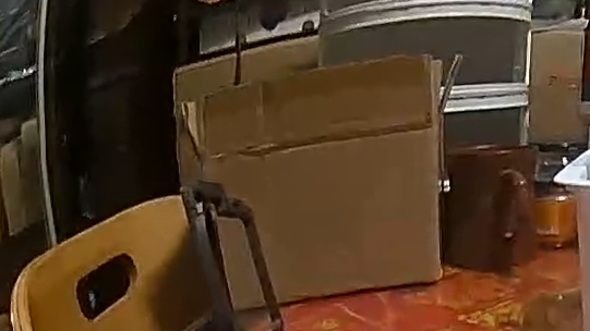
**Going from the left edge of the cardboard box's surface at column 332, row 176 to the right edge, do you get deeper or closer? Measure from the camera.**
Closer

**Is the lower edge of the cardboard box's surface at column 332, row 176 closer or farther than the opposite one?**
Farther

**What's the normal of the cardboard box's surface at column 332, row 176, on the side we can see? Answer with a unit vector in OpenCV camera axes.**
x=-0.22, y=0.13, z=-0.97

